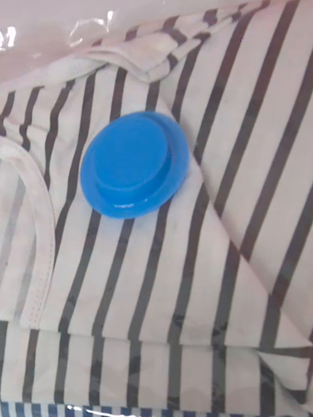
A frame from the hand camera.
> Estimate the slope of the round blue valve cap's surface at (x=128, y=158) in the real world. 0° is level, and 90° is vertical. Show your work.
Normal (right, down, forward): [-0.19, -0.53, -0.83]
Up: [-0.19, -0.54, -0.82]
Result: 0°.
